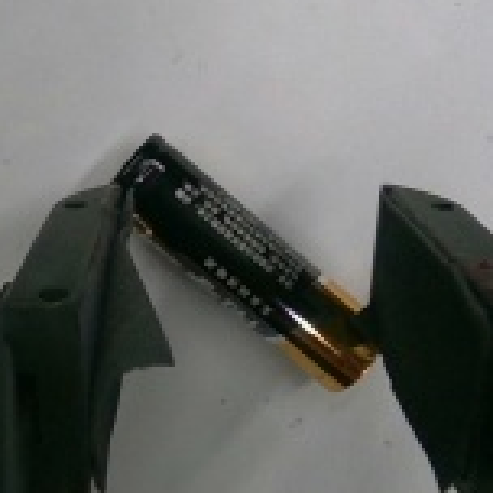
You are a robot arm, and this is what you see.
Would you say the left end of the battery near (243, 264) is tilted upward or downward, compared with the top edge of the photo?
up
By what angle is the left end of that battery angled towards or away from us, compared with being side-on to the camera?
9° towards
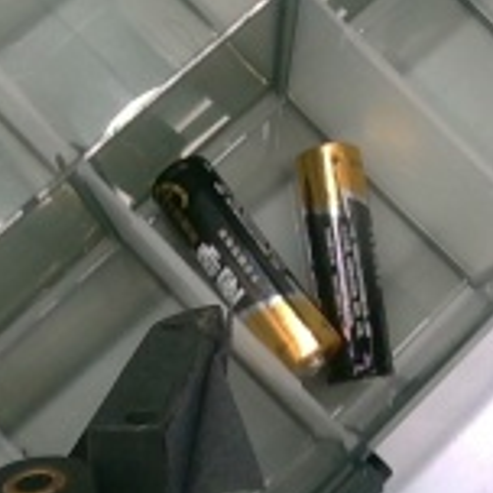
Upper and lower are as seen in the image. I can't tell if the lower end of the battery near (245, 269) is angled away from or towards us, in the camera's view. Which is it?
towards
